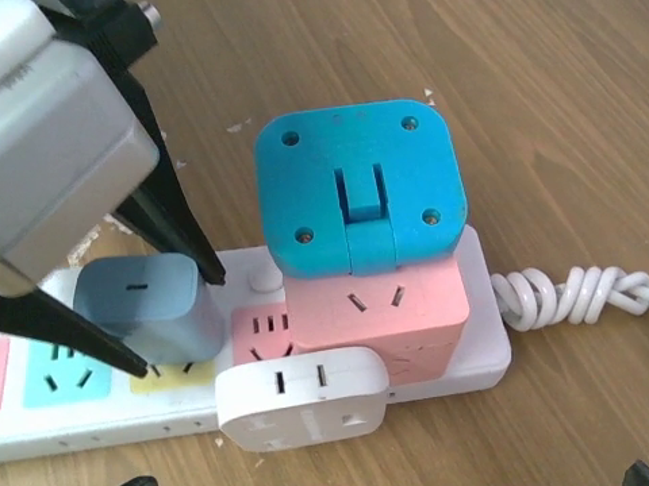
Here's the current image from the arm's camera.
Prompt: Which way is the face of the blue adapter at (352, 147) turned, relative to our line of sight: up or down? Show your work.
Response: Normal (right, down, forward): (-0.07, -0.43, -0.90)
Result: Up

